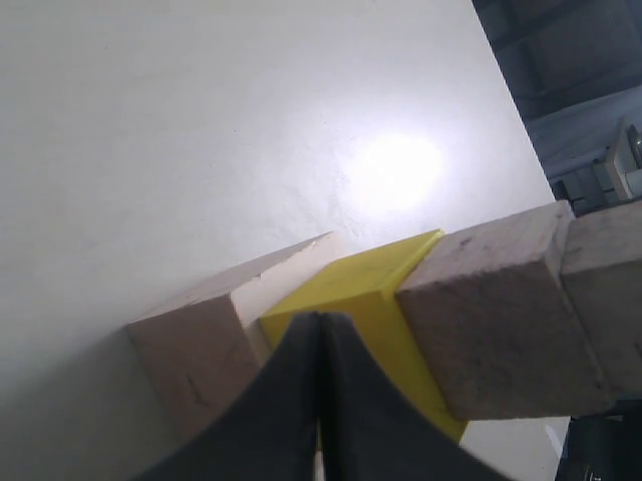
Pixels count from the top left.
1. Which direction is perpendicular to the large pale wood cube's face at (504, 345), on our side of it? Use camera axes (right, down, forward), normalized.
x=-0.49, y=0.43, z=-0.76
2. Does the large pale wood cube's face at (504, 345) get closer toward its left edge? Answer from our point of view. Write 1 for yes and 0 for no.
0
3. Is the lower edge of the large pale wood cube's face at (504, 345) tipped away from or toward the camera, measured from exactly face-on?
away from the camera
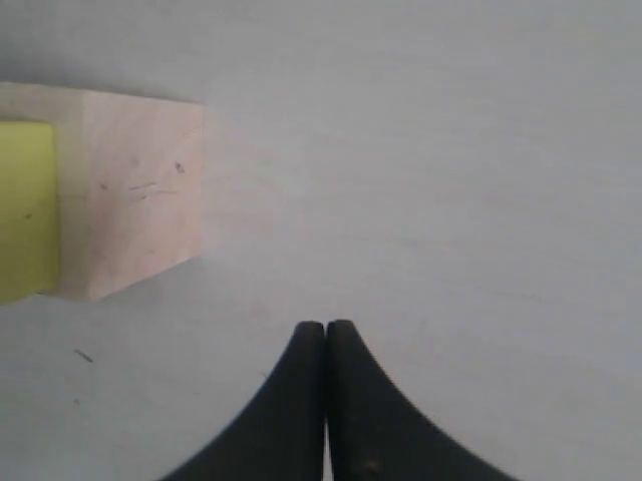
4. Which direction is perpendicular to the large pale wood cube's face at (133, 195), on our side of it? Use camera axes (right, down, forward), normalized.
x=0.95, y=0.18, z=-0.25
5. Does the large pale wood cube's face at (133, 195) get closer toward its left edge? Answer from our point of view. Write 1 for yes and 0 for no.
1
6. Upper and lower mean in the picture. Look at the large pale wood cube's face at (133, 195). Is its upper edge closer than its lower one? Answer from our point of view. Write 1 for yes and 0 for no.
1
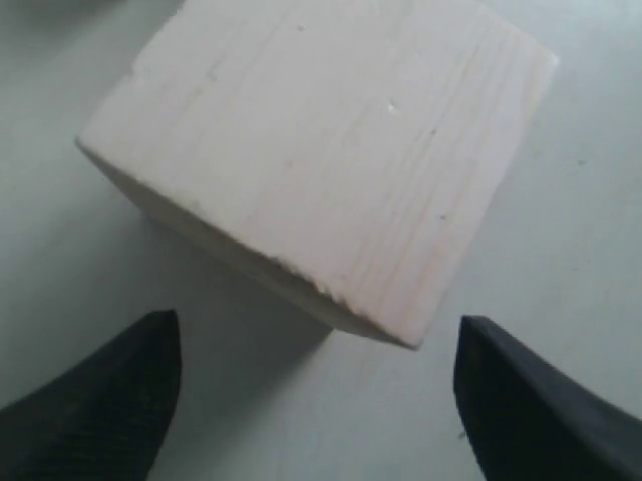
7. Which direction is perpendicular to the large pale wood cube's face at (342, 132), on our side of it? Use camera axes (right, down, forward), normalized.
x=0.18, y=-0.16, z=-0.97
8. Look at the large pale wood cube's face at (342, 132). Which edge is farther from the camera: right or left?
the right edge
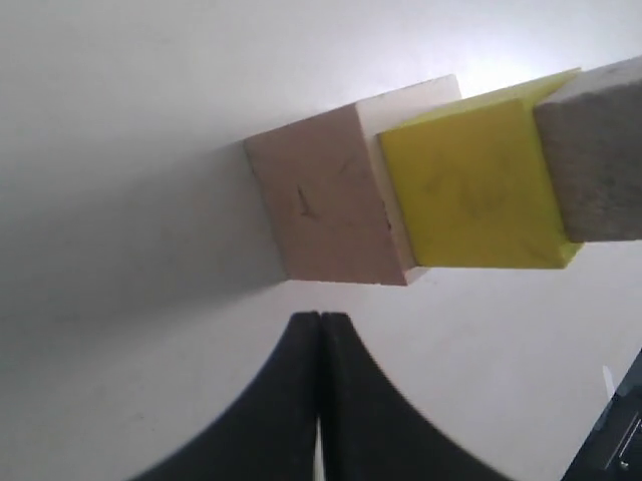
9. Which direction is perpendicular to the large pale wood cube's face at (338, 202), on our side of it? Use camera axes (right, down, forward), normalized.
x=-0.69, y=0.34, z=-0.64
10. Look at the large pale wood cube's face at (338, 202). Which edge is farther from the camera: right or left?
the left edge
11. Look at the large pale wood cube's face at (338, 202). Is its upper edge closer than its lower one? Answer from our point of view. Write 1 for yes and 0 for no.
1
